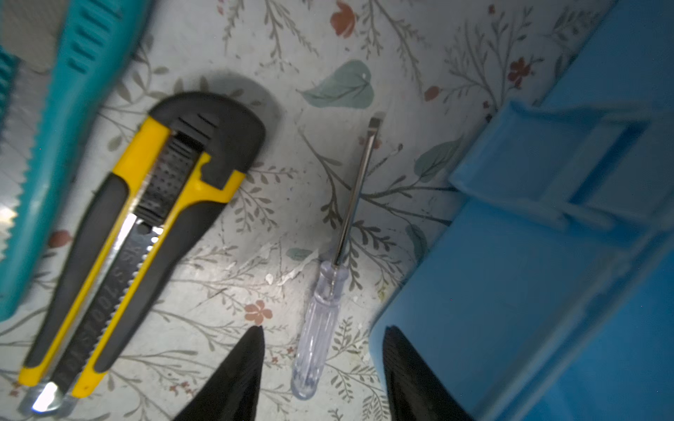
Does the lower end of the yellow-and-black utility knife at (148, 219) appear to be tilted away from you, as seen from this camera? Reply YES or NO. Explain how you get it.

Ends: lower (25, 413); upper (229, 93)
Axis, upper to lower (right, down, forward): [-0.63, 0.77, 0.11]
Result: YES

